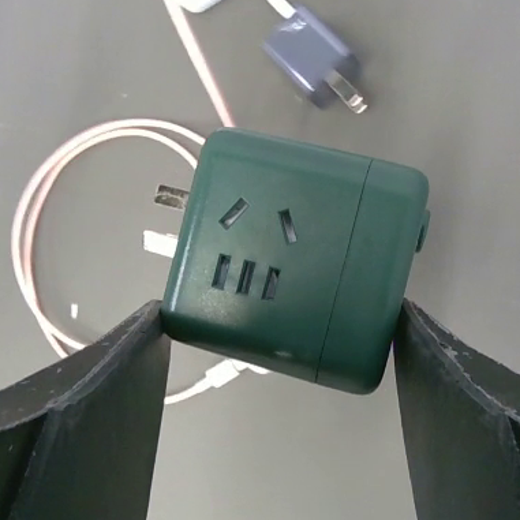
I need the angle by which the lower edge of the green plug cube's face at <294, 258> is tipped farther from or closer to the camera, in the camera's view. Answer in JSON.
{"direction": "closer", "degrees": 4}
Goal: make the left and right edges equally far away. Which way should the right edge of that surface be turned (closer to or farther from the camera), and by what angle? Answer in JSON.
{"turn": "farther", "degrees": 9}
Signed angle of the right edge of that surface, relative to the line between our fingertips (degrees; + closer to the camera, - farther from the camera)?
9
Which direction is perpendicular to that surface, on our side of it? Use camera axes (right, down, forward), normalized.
(-0.22, -0.06, -0.97)
